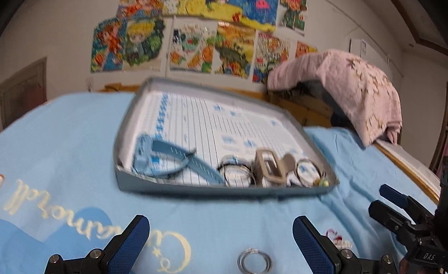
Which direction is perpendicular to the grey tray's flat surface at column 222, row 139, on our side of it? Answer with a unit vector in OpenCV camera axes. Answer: [0.34, -0.76, -0.55]
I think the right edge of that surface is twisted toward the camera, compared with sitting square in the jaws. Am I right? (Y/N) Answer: N
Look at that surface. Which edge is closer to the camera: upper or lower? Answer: Lower
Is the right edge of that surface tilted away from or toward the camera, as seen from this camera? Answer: Away
